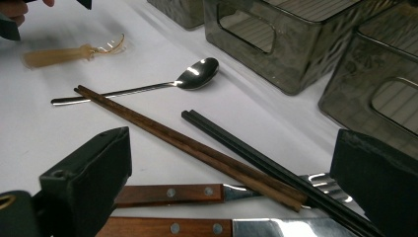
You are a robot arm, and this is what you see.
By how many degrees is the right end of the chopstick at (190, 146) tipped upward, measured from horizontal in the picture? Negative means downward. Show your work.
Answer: Ends: right (304, 203); left (75, 88)
Result: -27
